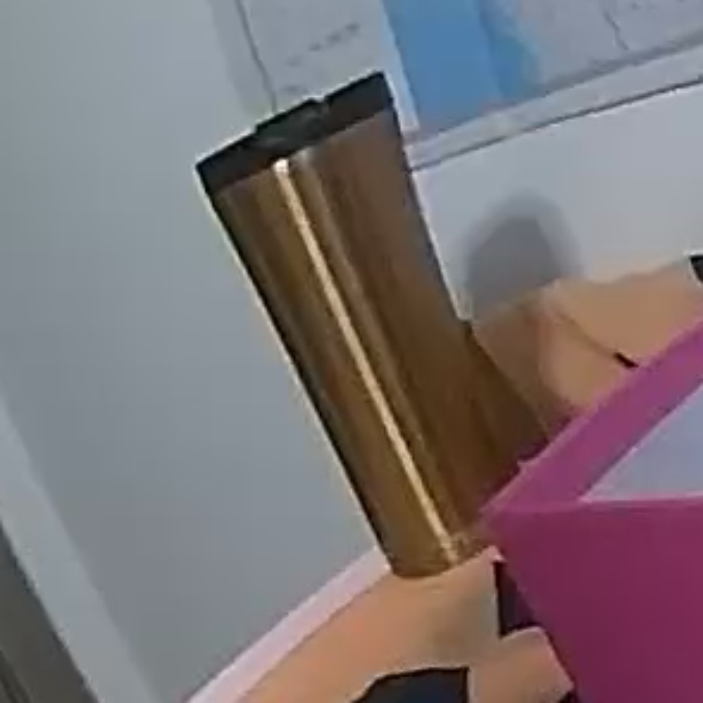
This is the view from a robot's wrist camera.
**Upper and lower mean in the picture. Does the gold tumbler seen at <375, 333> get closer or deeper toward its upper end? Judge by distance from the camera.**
closer

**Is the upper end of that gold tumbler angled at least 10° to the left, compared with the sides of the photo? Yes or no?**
yes

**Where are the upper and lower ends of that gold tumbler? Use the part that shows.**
<275, 115> and <486, 547>

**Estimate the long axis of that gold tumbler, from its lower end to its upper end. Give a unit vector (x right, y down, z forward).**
(-0.47, -0.85, -0.24)

